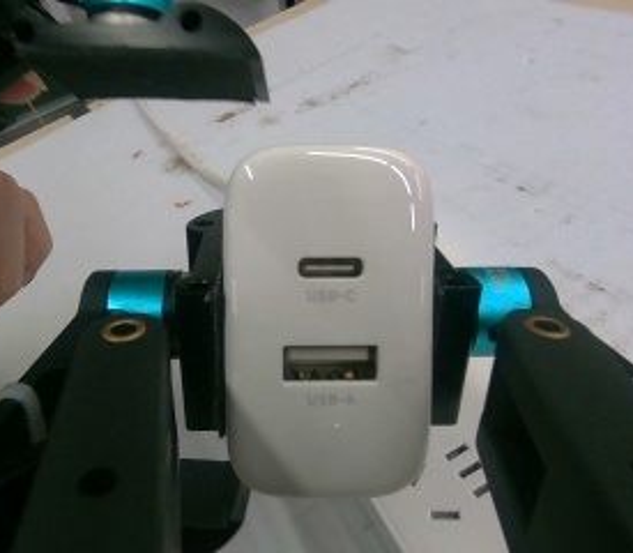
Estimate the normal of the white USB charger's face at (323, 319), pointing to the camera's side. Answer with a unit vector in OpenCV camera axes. (0.08, 0.11, -0.99)
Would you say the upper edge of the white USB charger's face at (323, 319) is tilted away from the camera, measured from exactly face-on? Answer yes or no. no
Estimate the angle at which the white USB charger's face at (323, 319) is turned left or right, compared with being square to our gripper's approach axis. left by 1°
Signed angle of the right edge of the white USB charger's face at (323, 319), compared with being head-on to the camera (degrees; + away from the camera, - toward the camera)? 6
